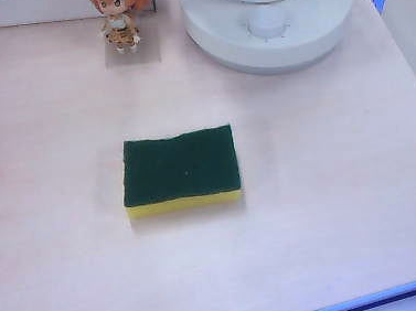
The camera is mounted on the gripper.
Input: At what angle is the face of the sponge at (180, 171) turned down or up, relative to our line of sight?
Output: 29 degrees up.
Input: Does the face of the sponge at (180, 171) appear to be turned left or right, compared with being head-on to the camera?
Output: Left.
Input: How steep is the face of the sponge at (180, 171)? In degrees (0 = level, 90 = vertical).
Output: 2 degrees.
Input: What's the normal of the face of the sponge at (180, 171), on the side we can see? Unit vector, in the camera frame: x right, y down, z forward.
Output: x=-0.09, y=-0.51, z=-0.85
